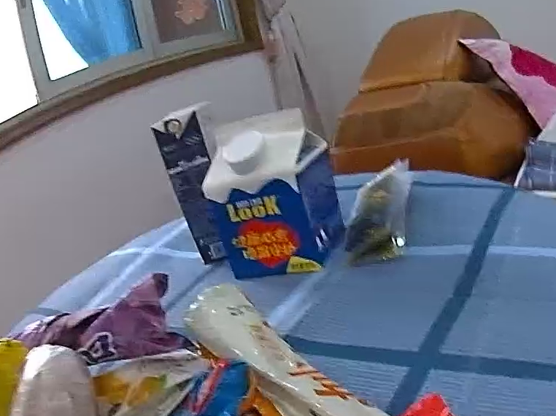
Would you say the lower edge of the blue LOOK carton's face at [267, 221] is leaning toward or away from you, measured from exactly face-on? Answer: Away
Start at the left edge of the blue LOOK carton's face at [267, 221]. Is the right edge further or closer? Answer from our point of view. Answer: Closer
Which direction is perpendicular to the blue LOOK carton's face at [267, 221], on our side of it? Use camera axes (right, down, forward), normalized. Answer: x=-0.34, y=0.36, z=-0.87
